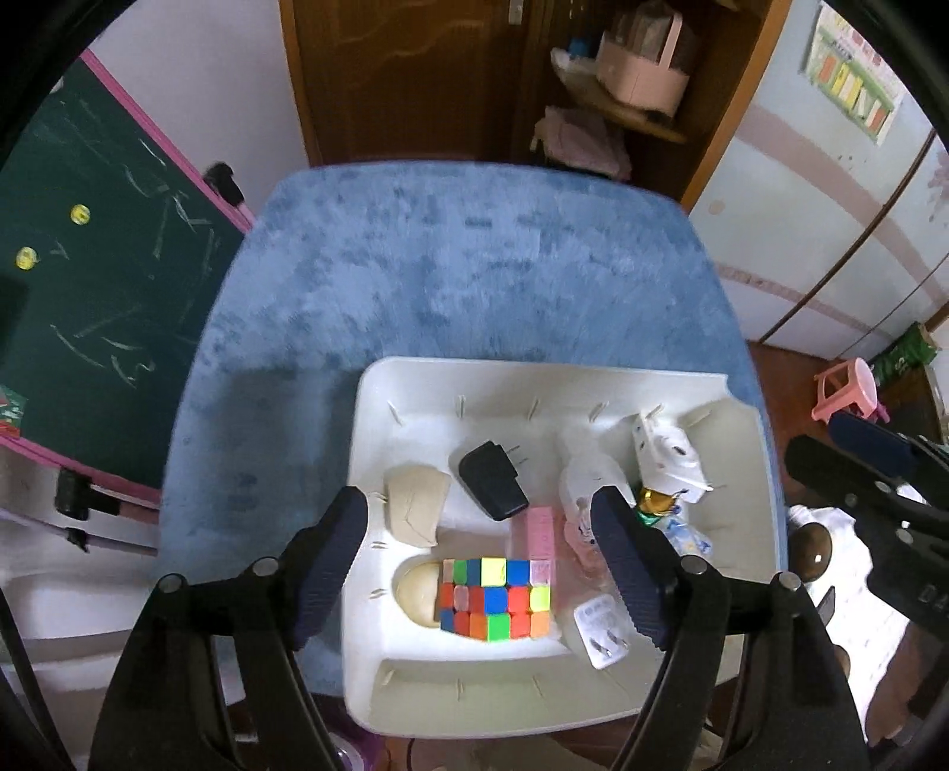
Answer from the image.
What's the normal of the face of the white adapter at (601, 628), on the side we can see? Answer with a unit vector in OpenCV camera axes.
x=0.07, y=-0.44, z=-0.89
